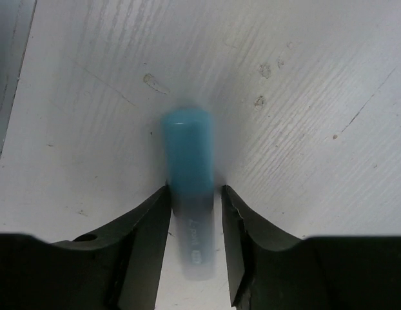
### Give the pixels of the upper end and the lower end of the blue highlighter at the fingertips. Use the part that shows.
column 186, row 108 and column 199, row 280

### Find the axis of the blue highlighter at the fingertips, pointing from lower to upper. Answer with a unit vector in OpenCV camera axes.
[-0.04, -0.88, -0.47]

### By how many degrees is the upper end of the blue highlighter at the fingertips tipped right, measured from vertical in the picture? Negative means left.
-4

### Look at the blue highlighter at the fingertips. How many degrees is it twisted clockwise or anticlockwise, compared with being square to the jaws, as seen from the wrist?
anticlockwise by 2 degrees

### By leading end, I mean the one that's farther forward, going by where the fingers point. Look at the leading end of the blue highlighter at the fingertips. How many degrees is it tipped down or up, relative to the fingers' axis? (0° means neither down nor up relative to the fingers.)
up by 68 degrees

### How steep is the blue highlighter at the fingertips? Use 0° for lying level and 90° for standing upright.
1 degree

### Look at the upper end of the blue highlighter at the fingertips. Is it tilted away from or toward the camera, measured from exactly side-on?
toward

